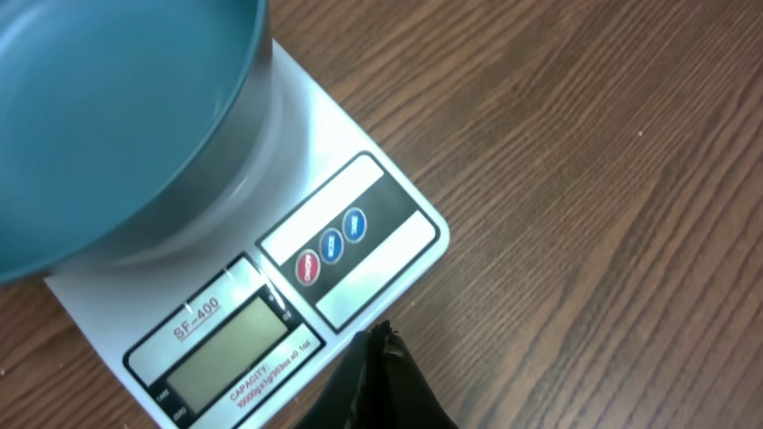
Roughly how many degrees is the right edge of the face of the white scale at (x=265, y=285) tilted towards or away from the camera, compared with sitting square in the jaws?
away by 6 deg
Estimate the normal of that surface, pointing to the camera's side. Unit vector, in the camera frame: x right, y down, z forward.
x=0.10, y=-0.15, z=-0.98
